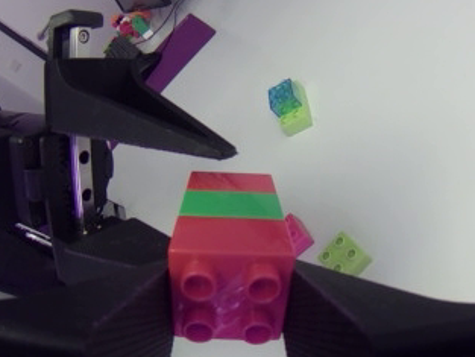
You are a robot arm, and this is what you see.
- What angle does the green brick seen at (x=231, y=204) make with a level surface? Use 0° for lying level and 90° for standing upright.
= 44 degrees
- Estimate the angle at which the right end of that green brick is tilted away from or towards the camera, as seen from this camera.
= away from the camera by 3 degrees
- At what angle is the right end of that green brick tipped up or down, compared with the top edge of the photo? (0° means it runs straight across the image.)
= down by 3 degrees
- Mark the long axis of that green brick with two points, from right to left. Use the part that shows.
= (x=283, y=206) and (x=180, y=201)
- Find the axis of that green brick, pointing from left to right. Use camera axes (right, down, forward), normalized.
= (1.00, 0.05, 0.07)
